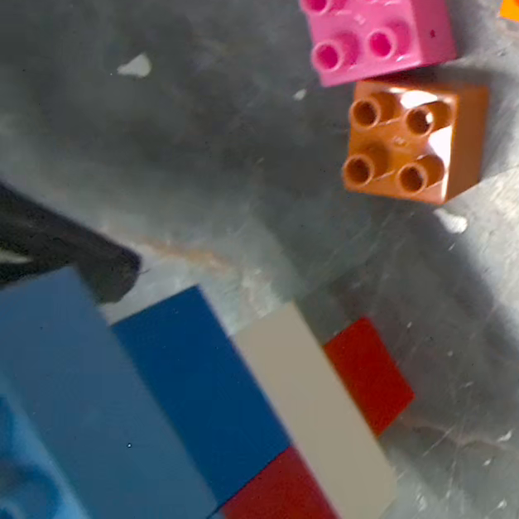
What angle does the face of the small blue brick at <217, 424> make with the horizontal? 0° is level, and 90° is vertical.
87°.
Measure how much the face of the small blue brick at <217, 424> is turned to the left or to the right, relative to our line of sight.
To the right by 32°.
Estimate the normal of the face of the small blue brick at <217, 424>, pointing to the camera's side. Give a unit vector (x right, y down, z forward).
(0.54, -0.37, -0.75)
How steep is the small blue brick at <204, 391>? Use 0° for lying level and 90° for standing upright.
0°.
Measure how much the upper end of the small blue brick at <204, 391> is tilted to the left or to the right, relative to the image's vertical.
To the left by 31°.
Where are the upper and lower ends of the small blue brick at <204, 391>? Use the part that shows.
<151, 304> and <256, 478>
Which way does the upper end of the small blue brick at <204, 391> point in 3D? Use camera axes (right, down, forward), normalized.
(-0.50, -0.86, 0.11)
